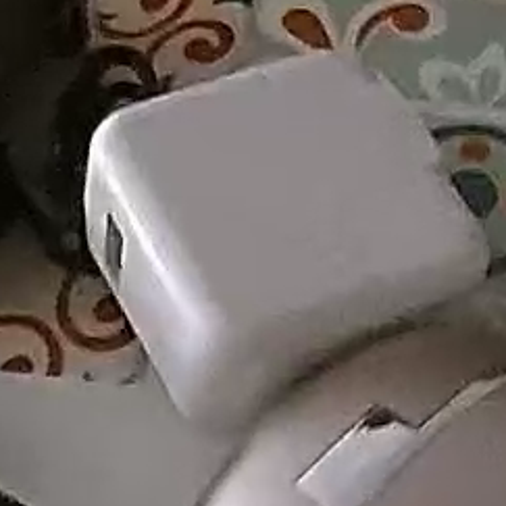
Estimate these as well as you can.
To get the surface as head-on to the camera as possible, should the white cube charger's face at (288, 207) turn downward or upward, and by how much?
turn it down by 34°

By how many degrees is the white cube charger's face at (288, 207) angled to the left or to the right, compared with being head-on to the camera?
right by 8°

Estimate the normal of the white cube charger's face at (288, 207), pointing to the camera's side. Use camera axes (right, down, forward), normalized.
x=0.09, y=-0.52, z=-0.85

